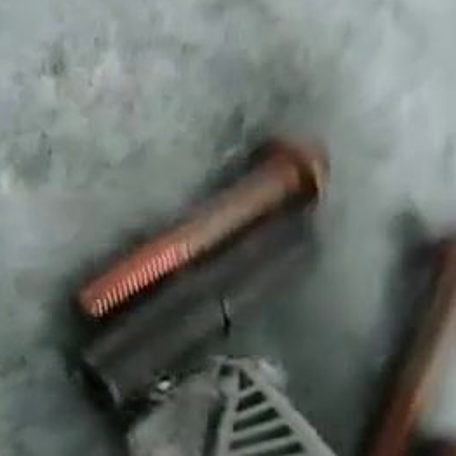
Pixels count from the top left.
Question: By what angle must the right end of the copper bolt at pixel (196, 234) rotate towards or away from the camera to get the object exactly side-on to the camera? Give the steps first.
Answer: Ends: right (325, 152); left (81, 308)
Axis, left to right (right, down, forward): [0.70, -0.48, 0.53]
Result: Turn it 31° towards the camera.

